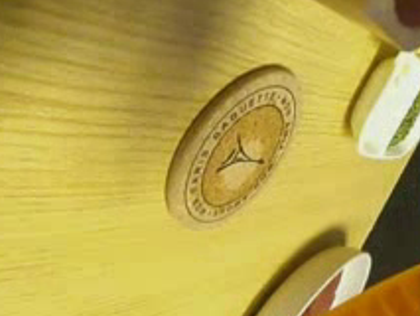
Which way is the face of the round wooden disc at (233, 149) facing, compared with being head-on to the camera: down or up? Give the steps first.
Normal (right, down, forward): (0.74, 0.44, -0.52)
Result: down
